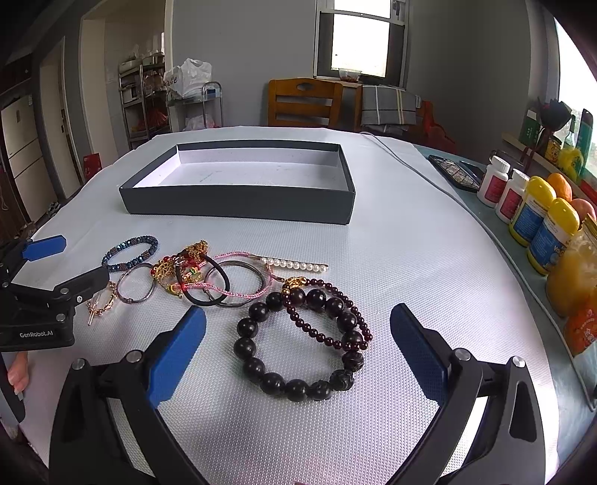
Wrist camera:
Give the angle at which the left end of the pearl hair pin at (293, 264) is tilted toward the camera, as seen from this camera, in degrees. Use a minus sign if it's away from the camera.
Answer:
0
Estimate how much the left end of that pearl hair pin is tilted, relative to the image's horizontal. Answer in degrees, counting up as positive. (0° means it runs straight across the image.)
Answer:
8
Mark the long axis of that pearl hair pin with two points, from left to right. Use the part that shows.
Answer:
(258, 260) and (327, 269)
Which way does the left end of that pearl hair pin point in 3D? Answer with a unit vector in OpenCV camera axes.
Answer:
x=-0.99, y=-0.13, z=-0.02
